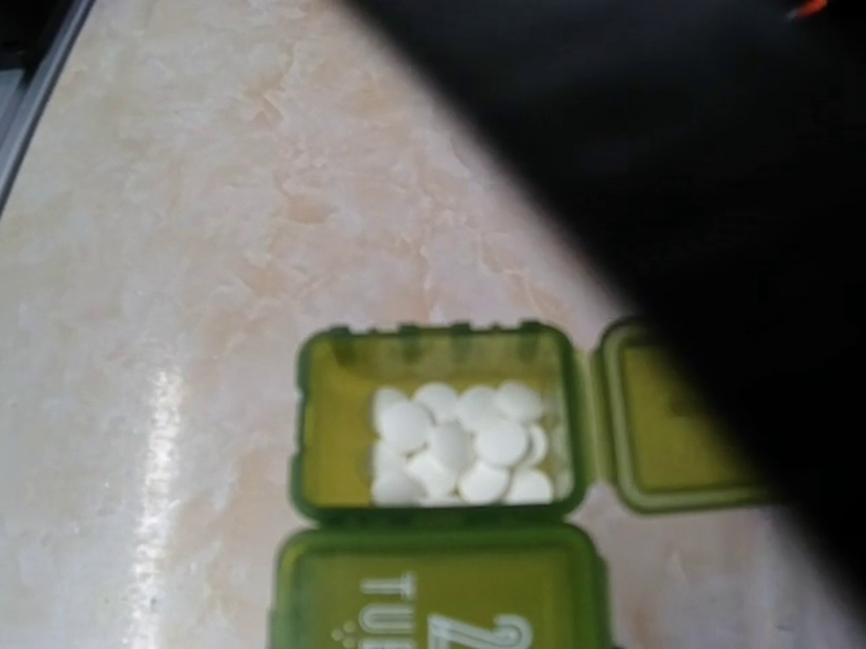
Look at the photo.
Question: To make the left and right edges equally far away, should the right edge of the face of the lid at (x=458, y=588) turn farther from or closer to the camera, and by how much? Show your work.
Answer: Normal (right, down, forward): x=-0.10, y=-0.47, z=-0.88
Result: turn it farther from the camera by 4°

